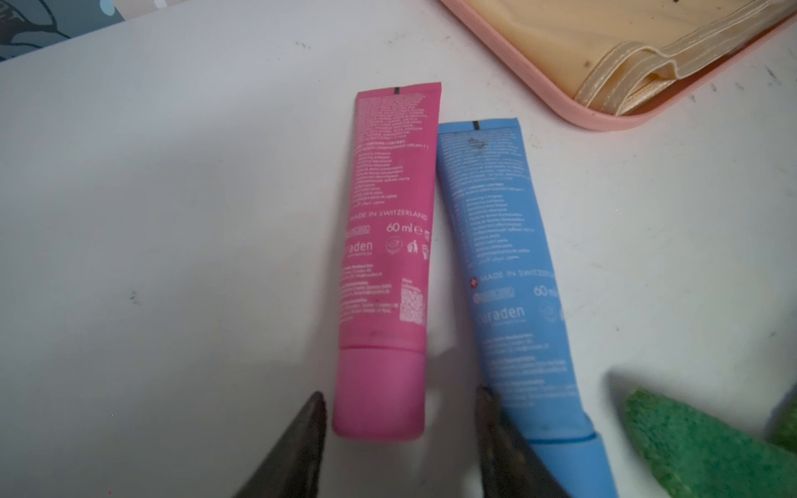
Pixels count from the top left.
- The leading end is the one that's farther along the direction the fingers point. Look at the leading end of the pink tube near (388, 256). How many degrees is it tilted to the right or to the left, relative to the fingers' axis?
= 2° right
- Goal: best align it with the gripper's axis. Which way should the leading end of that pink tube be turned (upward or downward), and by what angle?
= Turn it 33° down
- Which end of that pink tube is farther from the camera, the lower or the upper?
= Upper
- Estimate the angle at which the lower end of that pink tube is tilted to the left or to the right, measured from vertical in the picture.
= 2° left
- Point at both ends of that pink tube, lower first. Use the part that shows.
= (380, 441) and (395, 79)
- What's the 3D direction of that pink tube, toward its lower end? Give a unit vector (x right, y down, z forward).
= (-0.02, 0.87, -0.48)
